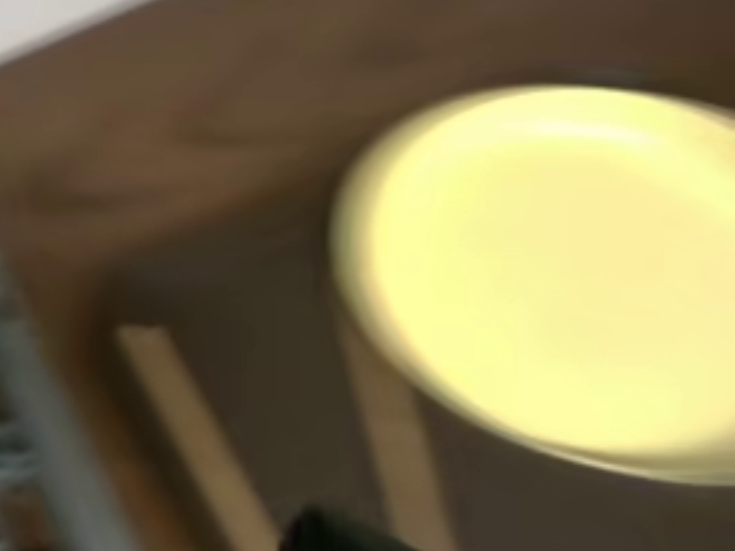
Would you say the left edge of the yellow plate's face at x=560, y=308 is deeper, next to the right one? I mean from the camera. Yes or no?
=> no
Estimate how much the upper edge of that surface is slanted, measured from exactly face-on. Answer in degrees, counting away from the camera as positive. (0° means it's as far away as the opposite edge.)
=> 32
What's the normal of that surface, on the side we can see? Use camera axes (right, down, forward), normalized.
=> (0.18, -0.53, -0.83)
